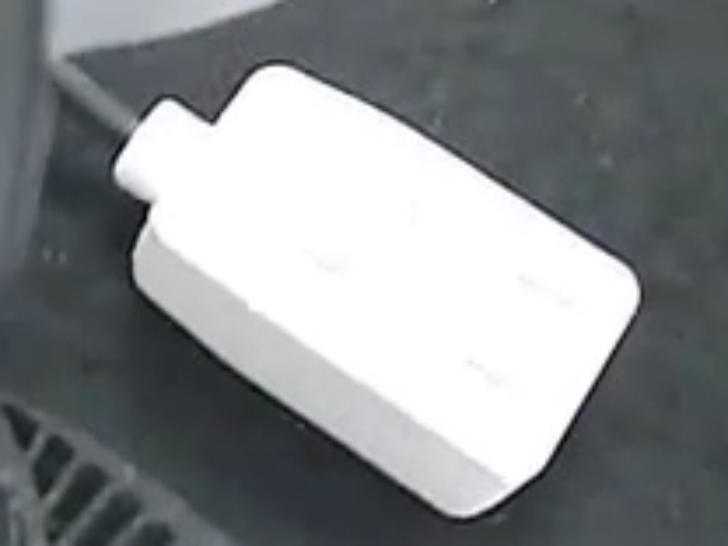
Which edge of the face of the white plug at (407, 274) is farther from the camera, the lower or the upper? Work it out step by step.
Normal (right, down, forward): (0.25, -0.38, -0.89)
Result: The upper edge
